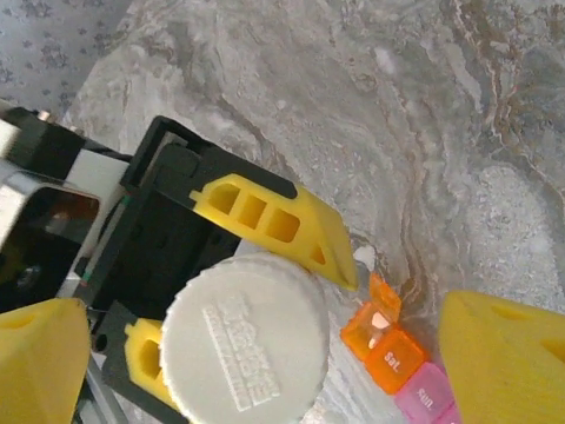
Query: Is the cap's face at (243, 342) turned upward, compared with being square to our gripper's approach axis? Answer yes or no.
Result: Yes.
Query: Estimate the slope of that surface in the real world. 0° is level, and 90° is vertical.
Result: 31°.
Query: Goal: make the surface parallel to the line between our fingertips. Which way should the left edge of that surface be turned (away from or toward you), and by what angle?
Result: Turn it 4° toward me.
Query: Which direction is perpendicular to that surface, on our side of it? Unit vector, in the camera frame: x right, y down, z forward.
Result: (-0.02, -0.08, -1.00)
